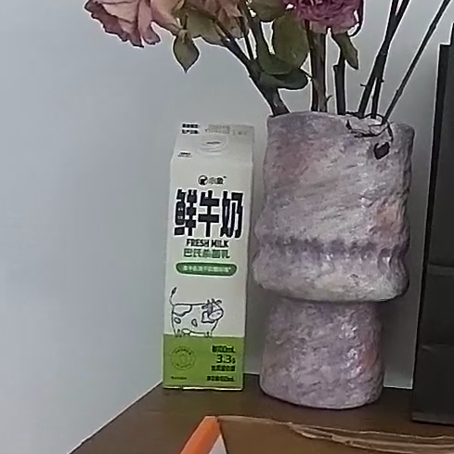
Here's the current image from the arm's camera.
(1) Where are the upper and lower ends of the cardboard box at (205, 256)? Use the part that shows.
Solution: (212, 124) and (202, 388)
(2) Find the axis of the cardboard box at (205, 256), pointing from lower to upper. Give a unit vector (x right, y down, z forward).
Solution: (0.04, -1.00, -0.03)
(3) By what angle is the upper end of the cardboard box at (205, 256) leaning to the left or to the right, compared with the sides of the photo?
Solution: 2 deg to the right
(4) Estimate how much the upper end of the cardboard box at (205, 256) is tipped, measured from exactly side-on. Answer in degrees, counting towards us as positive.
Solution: 4
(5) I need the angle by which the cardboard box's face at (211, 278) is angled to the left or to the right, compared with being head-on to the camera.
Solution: 3 deg to the left
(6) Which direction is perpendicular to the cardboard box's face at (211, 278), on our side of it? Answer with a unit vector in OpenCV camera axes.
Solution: (-0.04, 0.04, -1.00)
